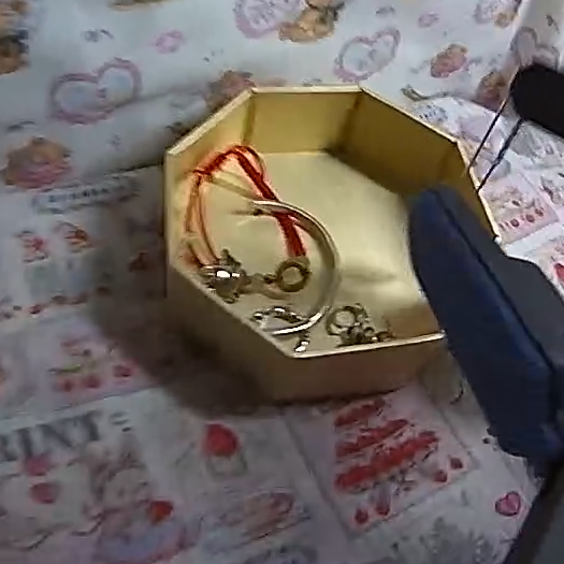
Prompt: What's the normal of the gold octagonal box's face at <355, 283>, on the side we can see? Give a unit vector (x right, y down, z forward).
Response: x=0.19, y=-0.52, z=-0.84

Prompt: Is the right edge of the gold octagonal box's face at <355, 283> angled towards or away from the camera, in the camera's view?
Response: away

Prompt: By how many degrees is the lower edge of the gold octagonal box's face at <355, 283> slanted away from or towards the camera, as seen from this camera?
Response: towards by 33 degrees

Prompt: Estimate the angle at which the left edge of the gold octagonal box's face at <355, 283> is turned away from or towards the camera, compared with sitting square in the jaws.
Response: towards by 3 degrees

